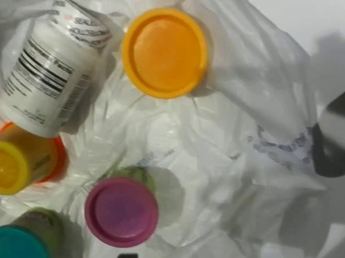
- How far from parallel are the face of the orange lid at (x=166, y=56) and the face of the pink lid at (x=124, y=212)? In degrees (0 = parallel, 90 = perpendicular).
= 3°
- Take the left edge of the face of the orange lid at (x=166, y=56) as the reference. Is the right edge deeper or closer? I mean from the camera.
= Closer
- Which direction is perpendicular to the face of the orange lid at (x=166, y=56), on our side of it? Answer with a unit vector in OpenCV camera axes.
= x=-0.15, y=0.15, z=-0.98
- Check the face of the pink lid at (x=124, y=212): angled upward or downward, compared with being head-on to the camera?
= Down
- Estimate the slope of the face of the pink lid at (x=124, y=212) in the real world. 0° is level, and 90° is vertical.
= 4°
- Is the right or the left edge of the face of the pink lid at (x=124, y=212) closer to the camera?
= Right
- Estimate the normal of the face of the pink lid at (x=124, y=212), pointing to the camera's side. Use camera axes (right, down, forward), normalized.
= x=-0.10, y=0.15, z=-0.98
